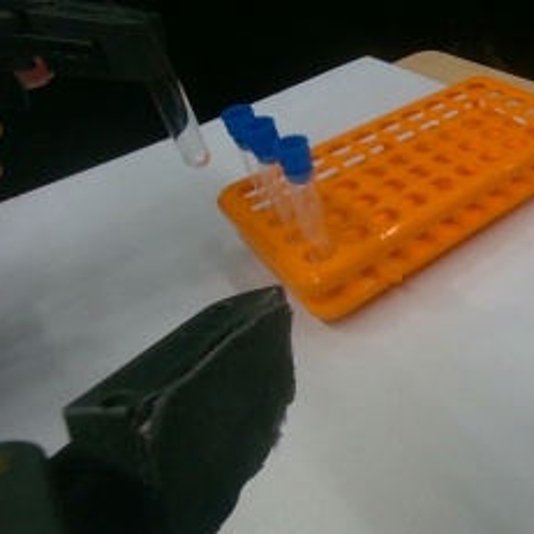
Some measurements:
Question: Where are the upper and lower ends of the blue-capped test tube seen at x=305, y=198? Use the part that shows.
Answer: x=288, y=135 and x=321, y=258

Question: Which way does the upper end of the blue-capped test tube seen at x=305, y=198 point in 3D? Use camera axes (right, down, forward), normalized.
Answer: x=-0.25, y=-0.72, z=-0.65

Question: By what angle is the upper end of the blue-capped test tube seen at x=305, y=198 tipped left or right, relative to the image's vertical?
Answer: left by 15°

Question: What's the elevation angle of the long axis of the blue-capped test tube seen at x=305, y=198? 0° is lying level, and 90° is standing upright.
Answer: 85°

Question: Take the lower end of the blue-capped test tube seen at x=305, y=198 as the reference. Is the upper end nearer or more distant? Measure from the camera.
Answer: nearer

